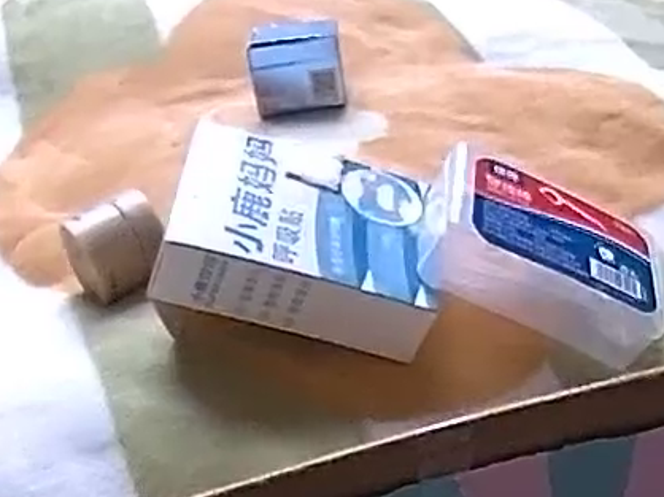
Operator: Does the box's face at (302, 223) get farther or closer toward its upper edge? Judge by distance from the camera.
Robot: farther
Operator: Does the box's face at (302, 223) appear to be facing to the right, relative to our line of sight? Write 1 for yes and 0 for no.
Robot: 1
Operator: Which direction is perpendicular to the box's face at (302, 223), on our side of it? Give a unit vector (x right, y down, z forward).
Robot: (0.31, -0.70, -0.64)
